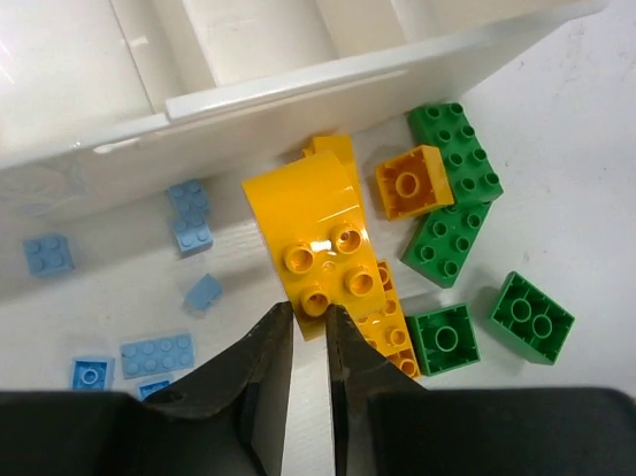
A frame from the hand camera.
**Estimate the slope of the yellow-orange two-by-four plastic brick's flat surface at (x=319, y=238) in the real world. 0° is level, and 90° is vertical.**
14°

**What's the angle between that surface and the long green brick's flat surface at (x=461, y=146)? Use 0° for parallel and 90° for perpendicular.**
24°

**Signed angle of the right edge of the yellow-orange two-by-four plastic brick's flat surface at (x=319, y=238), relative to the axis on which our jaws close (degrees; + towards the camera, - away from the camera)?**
-9

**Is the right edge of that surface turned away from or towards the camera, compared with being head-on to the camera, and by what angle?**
7° away from the camera

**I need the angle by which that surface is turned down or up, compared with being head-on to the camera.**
2° down

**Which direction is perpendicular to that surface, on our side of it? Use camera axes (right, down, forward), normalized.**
x=0.13, y=0.04, z=-0.99

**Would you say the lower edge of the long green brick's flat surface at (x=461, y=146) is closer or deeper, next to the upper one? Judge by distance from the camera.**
closer

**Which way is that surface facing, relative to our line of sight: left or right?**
right

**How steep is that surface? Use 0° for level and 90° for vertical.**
12°

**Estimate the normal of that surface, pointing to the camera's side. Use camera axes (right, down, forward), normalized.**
x=0.18, y=-0.37, z=-0.91

